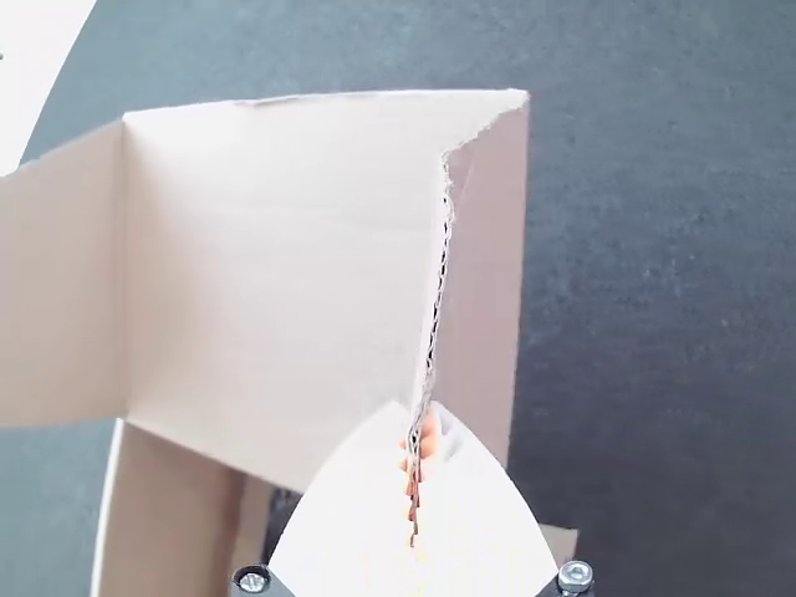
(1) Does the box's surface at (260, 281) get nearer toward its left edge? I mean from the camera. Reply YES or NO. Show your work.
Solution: Normal (right, down, forward): [-0.47, 0.08, -0.88]
Result: NO
